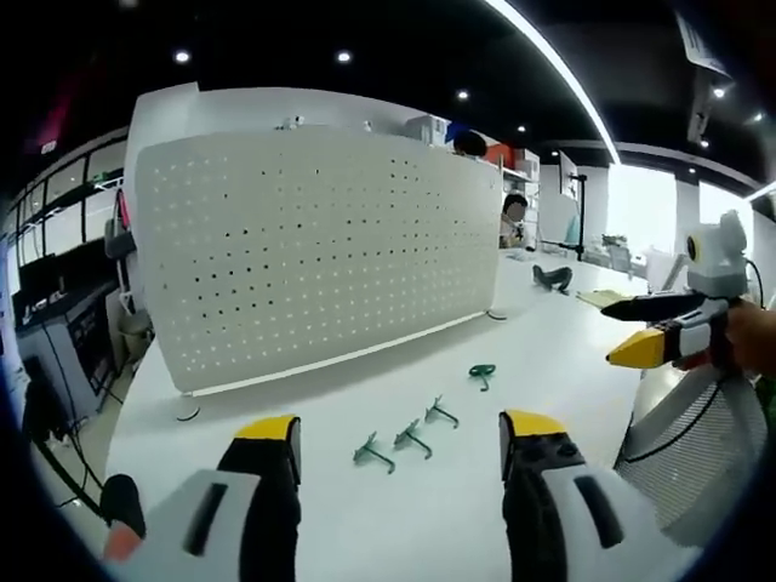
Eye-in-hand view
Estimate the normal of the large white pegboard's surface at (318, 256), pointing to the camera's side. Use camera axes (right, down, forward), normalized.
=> (0.54, 0.25, -0.81)
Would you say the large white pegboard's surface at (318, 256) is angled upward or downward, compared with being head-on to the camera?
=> downward
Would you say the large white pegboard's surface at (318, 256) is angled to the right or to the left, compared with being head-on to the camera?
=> to the right
